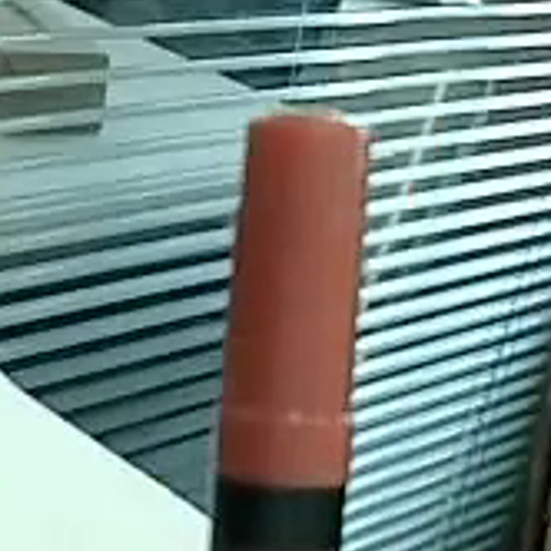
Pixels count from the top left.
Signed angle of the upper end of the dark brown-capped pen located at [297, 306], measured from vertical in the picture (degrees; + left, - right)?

-5

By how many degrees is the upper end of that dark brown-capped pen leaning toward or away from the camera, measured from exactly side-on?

3° away from the camera

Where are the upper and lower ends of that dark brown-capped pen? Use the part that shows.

[315, 115] and [279, 487]

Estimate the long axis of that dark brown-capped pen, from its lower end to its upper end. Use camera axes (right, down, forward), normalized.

x=0.10, y=-0.99, z=0.06

